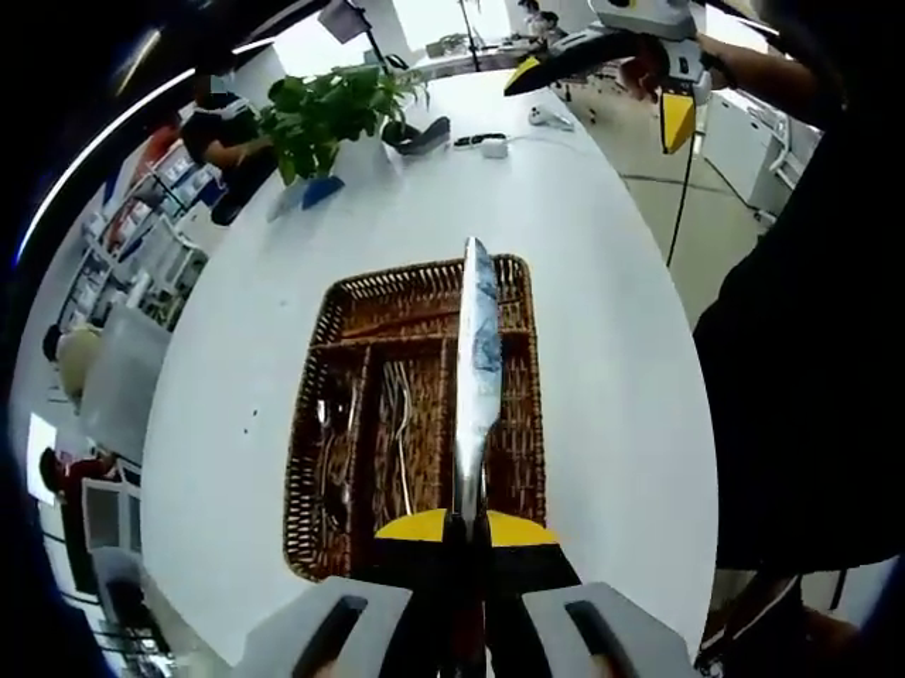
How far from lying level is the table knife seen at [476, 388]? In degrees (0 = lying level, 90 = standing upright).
4 degrees.
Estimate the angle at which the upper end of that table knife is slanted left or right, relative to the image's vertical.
Right by 3 degrees.
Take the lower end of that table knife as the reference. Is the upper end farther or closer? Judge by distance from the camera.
Farther.
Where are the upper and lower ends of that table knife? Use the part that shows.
[484, 238] and [466, 538]
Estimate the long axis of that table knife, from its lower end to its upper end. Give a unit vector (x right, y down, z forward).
(0.08, -0.91, 0.40)
